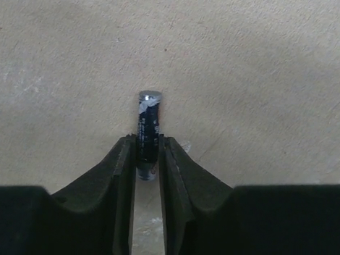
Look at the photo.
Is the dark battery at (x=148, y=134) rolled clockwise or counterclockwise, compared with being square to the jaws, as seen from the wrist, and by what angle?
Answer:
3 deg clockwise
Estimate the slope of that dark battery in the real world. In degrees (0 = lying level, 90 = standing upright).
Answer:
0 deg
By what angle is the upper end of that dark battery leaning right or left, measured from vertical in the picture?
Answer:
3 deg right
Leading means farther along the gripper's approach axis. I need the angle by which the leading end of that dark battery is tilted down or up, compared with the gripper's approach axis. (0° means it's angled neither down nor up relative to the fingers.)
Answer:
54 deg up
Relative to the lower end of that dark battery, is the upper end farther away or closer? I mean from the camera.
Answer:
closer
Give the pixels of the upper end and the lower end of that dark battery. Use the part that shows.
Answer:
(x=149, y=90) and (x=146, y=180)
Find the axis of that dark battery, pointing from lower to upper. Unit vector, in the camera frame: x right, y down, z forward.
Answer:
x=0.06, y=-0.95, z=-0.31
